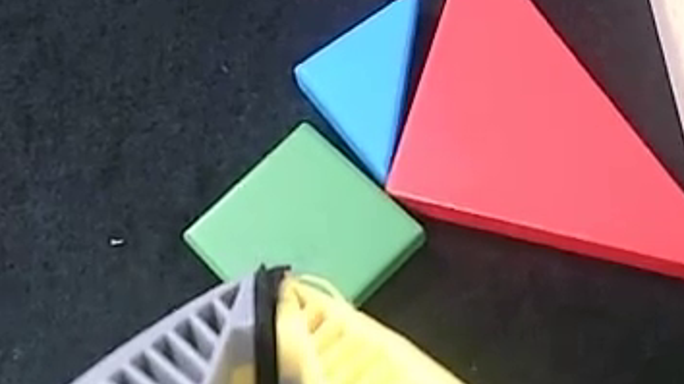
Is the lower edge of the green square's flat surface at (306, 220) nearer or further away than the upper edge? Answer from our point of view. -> Nearer.
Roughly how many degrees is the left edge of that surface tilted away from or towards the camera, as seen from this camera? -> Away from the camera by 11°.
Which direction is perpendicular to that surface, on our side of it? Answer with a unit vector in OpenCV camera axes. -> [-0.15, -0.33, -0.93]
